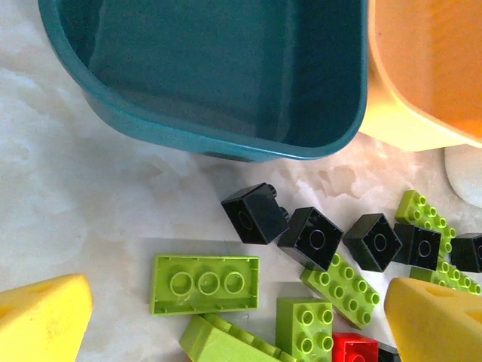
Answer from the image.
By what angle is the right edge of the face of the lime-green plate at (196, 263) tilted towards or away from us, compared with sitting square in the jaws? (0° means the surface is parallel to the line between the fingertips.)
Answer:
26° away
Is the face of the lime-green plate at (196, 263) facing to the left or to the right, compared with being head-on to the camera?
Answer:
Right
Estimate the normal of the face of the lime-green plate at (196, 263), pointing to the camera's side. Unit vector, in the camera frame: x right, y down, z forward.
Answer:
[0.45, -0.14, -0.88]
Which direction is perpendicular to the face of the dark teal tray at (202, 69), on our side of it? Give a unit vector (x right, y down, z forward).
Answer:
[0.42, -0.15, -0.89]
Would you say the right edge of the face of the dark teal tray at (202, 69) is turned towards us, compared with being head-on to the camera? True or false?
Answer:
False
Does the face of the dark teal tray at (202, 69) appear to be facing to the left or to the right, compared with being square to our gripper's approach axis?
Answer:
Right
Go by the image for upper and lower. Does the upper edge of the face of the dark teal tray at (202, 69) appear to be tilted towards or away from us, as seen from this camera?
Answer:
Away
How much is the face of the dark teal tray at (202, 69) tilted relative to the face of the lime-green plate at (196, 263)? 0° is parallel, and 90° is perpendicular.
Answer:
2°
